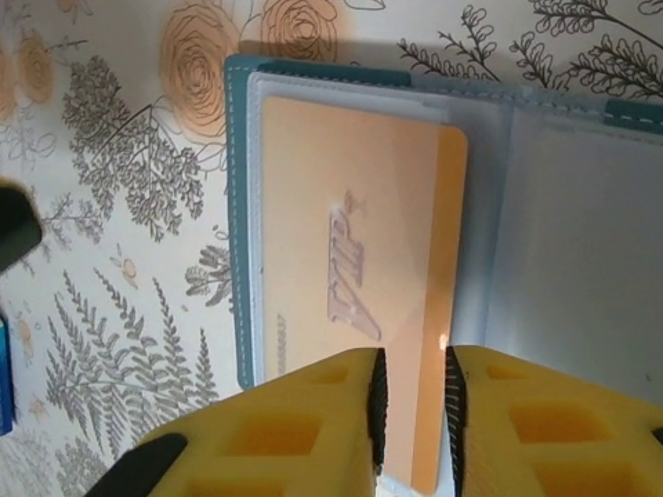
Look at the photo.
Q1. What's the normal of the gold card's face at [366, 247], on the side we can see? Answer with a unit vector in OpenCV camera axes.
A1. (-0.66, 0.28, -0.70)

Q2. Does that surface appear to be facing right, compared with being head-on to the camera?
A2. no

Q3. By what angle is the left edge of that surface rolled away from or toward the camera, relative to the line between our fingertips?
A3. away by 33°

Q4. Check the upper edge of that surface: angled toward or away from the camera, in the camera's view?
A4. toward

